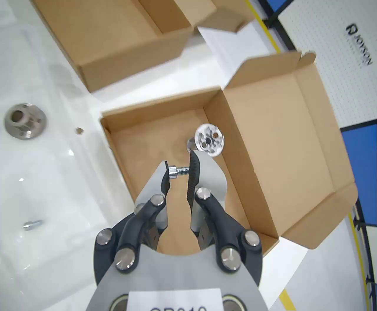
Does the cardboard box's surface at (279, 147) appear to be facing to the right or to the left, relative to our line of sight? To the right.
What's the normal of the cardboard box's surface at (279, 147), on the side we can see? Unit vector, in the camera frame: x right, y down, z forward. [0.21, -0.02, -0.98]
